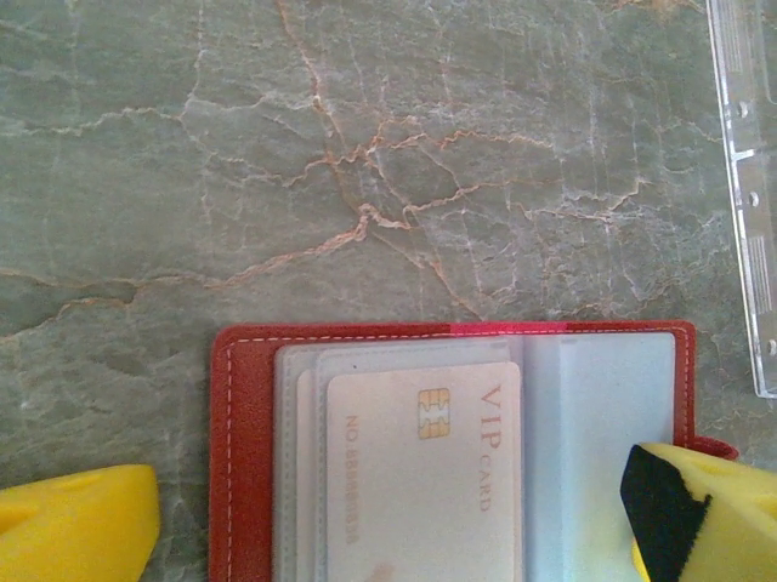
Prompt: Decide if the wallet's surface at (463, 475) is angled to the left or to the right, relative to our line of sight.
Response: Right.

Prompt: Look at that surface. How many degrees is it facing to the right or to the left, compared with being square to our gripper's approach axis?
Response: Right by 31°.

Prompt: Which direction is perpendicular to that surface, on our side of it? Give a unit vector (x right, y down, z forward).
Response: x=0.46, y=-0.03, z=-0.89

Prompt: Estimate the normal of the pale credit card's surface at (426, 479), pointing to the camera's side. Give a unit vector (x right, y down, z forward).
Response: x=0.47, y=-0.04, z=-0.88

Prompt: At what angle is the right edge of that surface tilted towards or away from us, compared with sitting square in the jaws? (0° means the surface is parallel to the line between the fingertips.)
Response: Away by 29°.

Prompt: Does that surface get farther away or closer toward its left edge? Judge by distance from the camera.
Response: Closer.

